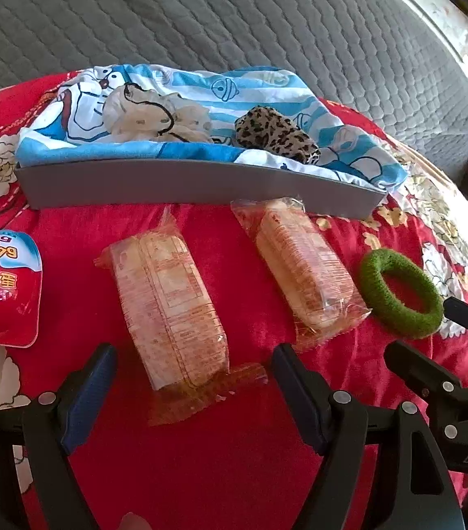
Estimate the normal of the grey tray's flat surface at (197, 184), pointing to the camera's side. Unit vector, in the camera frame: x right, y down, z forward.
[0.18, 0.84, -0.52]

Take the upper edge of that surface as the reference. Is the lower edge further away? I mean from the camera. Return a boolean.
true

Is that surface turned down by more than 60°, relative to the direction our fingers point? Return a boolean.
false

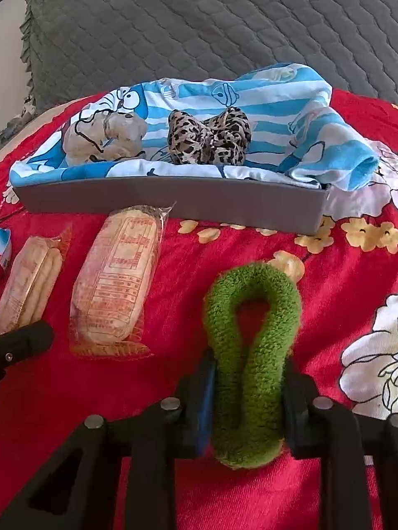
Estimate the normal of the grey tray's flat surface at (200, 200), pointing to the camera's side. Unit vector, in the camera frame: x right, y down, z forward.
[-0.30, 0.77, -0.56]

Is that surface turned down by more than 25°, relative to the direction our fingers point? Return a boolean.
true

